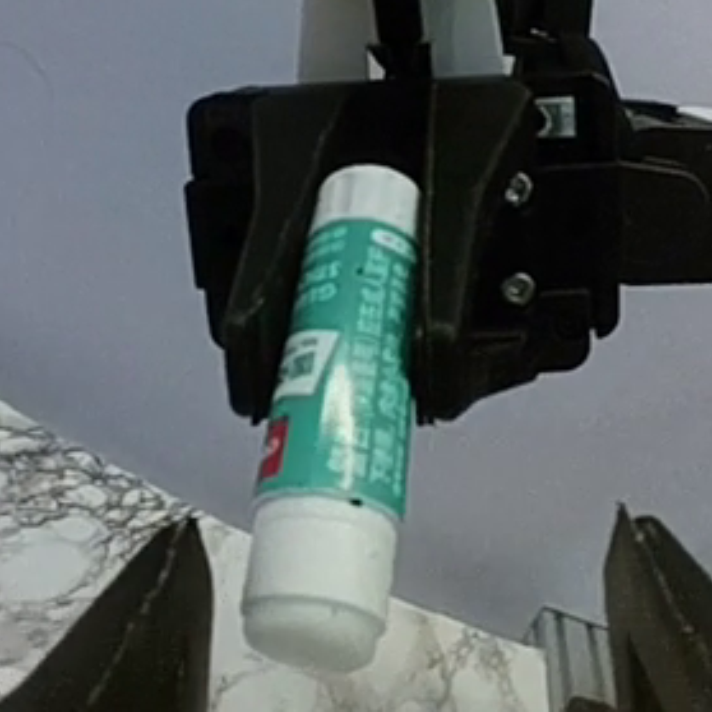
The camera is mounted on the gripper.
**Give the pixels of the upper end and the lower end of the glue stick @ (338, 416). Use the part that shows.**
(374, 165) and (305, 668)

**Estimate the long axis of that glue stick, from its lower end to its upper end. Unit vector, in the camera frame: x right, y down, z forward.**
(0.10, -0.79, 0.60)

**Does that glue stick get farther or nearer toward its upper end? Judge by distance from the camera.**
farther

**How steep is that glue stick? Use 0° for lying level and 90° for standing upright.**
31 degrees

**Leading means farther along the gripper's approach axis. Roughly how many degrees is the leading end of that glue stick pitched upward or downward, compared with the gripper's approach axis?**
upward by 12 degrees

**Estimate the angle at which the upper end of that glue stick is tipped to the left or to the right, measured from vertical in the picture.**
to the right by 8 degrees

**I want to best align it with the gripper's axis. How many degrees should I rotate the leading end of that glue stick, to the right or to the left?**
turn it to the left by 4 degrees

